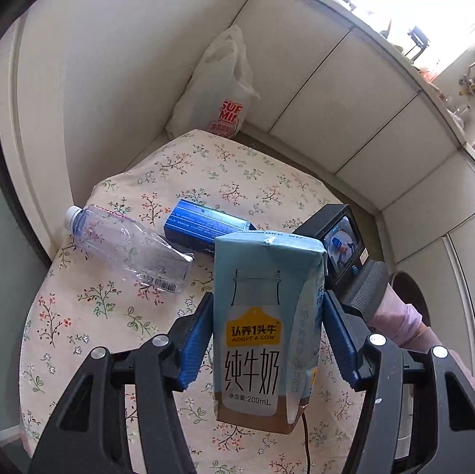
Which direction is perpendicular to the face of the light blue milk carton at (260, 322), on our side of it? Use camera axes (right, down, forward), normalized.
(-0.26, -0.19, -0.95)
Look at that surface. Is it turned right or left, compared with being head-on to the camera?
left
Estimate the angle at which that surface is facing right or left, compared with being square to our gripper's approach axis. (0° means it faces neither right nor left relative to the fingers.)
9° left
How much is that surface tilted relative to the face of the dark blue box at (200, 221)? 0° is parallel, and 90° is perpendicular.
39°
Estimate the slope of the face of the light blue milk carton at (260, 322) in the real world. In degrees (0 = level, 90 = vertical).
45°
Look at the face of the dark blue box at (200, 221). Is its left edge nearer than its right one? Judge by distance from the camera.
yes
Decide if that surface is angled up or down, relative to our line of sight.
up
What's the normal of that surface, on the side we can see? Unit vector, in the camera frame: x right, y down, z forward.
(0.30, -0.53, -0.80)
